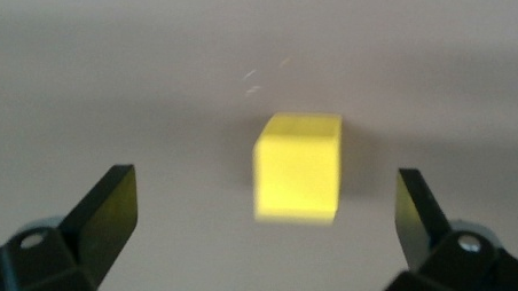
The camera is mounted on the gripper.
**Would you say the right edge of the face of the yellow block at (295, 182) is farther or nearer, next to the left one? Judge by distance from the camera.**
nearer

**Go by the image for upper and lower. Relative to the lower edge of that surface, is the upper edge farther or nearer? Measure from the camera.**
nearer

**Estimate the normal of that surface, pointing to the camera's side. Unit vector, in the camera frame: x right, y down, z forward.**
x=-0.24, y=0.31, z=-0.92

